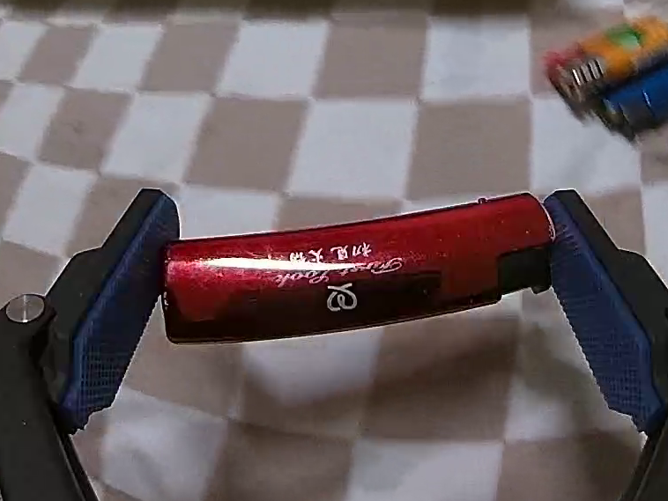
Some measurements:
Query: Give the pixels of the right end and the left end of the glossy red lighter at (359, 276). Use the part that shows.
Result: (553, 228) and (162, 304)
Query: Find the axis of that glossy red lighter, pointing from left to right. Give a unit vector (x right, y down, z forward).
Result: (0.98, -0.18, 0.08)
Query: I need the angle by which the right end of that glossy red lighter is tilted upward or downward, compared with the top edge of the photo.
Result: up by 11°
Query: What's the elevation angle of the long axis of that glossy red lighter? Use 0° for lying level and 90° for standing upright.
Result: 13°
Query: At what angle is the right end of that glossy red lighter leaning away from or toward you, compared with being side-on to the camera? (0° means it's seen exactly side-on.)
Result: away by 8°
